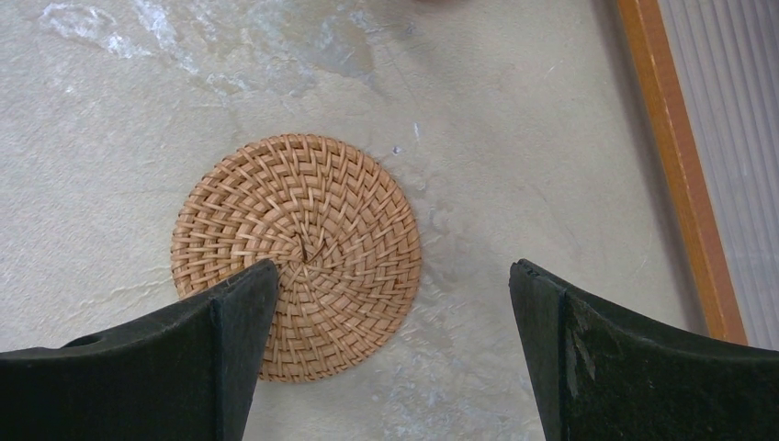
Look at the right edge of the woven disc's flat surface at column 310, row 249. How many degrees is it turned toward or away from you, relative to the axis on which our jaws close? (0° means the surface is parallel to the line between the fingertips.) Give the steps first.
Normal (right, down, forward): [0.28, 0.03, -0.96]
Line between the fingertips: [1.00, 0.00, -0.02]
Result: 17 degrees away

